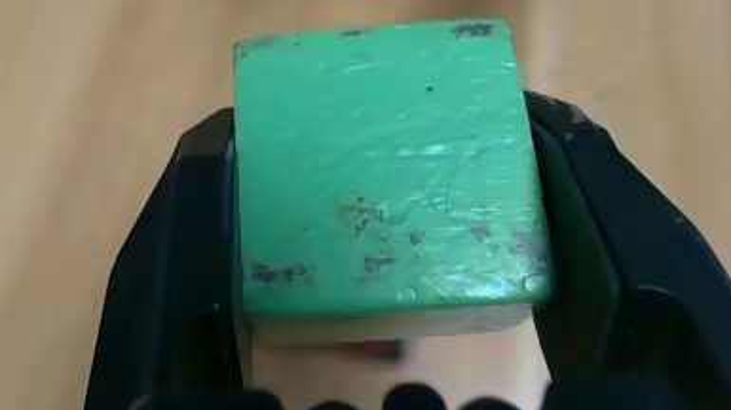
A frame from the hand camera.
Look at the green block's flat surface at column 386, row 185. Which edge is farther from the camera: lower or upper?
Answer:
The upper edge
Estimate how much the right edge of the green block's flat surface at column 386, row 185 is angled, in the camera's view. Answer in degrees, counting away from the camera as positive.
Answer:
2
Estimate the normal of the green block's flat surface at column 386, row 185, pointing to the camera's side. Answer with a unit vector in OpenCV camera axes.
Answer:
x=0.01, y=-0.33, z=-0.94
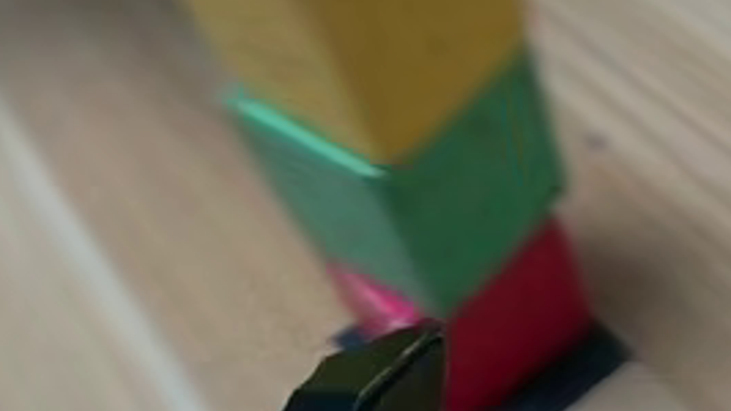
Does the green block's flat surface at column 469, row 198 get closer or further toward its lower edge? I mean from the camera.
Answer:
Further
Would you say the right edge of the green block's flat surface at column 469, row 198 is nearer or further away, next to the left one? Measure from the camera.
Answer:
Further away
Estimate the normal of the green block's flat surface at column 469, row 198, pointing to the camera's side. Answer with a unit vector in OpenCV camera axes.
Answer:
x=0.59, y=0.42, z=-0.69
